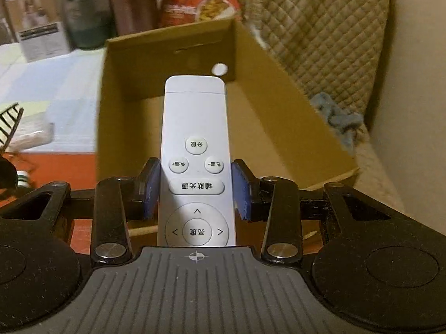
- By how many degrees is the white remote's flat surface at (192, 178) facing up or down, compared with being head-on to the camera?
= up by 26 degrees
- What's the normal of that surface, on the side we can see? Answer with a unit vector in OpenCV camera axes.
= x=0.09, y=-0.47, z=-0.88
